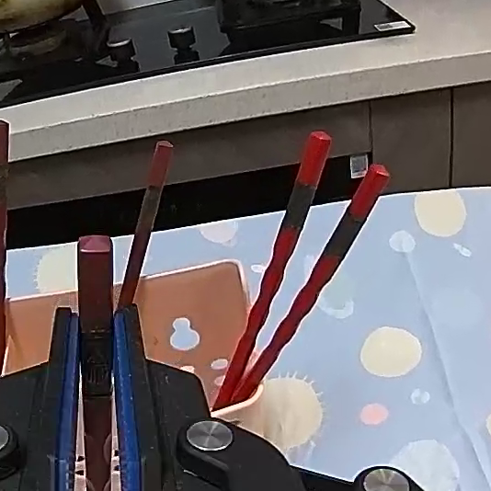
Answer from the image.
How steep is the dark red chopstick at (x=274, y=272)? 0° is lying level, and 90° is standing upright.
64 degrees.
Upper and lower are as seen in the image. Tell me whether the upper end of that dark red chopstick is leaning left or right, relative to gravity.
Right.
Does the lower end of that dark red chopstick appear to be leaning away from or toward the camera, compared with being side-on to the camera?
Away from the camera.
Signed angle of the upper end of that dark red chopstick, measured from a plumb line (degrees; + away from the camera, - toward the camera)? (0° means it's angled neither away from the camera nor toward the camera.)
11
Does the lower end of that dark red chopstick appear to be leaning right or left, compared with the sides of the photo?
Left.
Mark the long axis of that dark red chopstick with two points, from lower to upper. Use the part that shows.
(x=217, y=409) and (x=322, y=132)
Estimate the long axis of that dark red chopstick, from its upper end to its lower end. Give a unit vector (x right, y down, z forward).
[-0.29, 0.86, 0.42]
